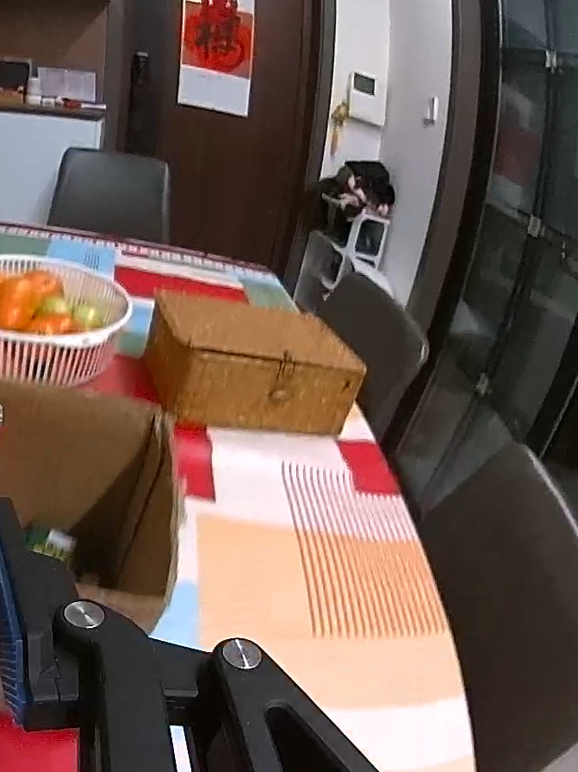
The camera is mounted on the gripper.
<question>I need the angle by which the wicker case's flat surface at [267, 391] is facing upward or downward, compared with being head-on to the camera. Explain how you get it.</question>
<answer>Normal (right, down, forward): (0.41, 0.50, -0.76)
Result: 33° down</answer>
